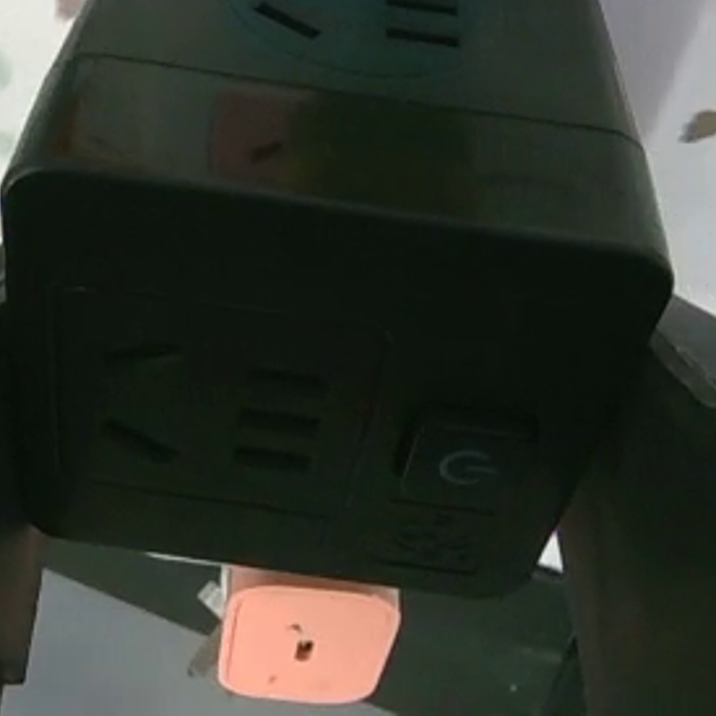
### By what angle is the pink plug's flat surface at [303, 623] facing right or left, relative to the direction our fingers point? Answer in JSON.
{"direction": "right", "degrees": 1}

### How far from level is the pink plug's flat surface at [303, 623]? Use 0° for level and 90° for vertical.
21°

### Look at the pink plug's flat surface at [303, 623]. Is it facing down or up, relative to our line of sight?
down

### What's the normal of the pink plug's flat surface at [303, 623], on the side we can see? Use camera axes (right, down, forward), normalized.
[0.04, 0.74, -0.68]

